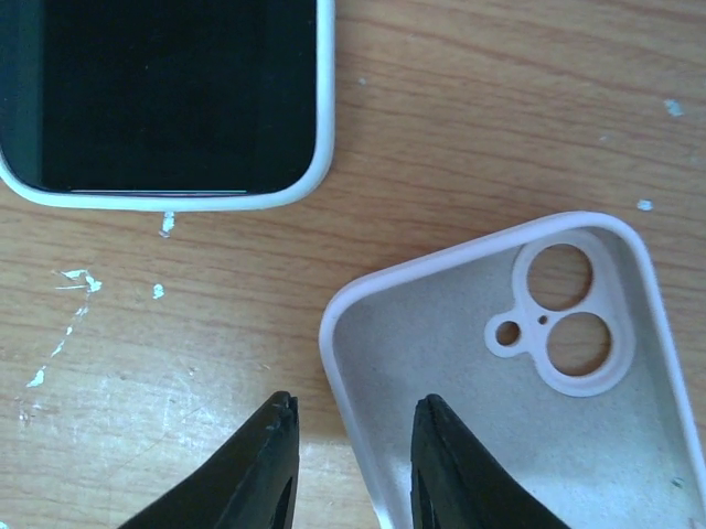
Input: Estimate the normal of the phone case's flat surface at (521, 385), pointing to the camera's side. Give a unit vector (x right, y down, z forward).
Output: x=-0.01, y=0.12, z=-0.99
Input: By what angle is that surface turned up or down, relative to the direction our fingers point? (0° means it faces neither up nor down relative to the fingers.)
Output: 21° up
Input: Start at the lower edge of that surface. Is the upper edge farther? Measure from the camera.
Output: Nope
